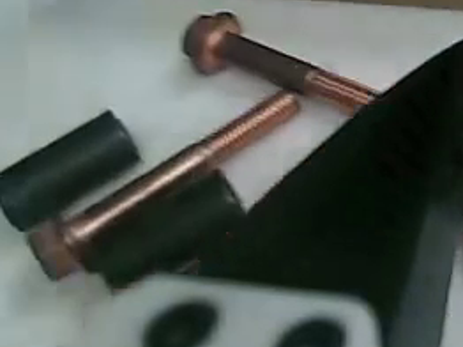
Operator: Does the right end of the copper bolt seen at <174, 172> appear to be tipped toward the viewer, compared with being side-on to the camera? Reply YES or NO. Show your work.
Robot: Ends: right <296, 98>; left <35, 256>
Axis, left to right (right, down, forward): x=0.83, y=-0.53, z=0.21
Result: NO
